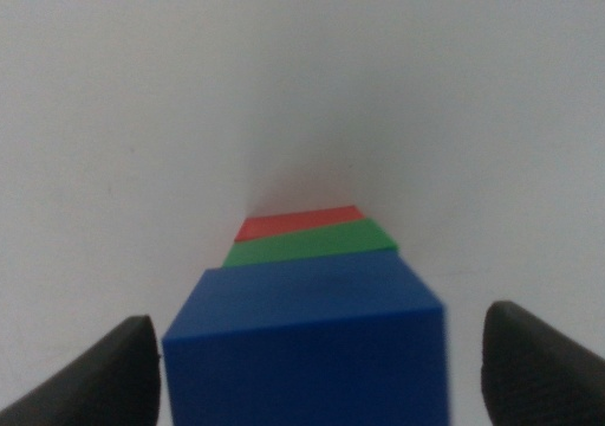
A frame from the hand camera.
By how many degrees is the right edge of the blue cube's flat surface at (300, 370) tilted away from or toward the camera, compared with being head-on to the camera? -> 5° away from the camera
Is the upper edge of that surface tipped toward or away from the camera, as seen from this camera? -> toward the camera
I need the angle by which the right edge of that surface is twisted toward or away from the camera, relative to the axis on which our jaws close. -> 5° away from the camera
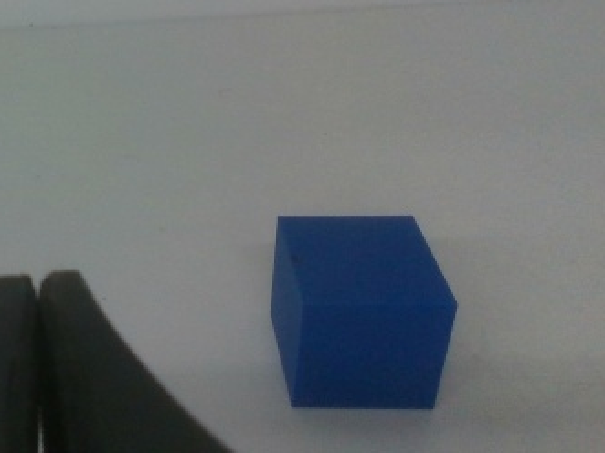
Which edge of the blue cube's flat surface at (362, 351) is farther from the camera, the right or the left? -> the right edge
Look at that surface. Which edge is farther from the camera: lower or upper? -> the lower edge
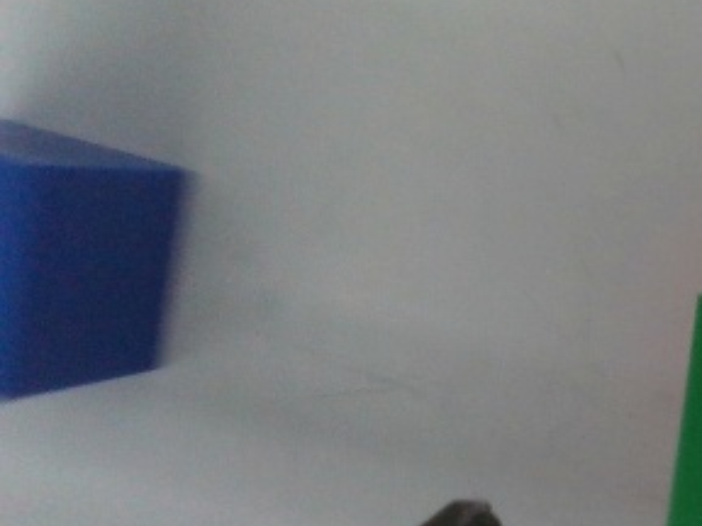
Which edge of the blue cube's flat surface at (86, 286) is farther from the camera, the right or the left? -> the right edge
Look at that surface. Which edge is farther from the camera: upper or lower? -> the lower edge
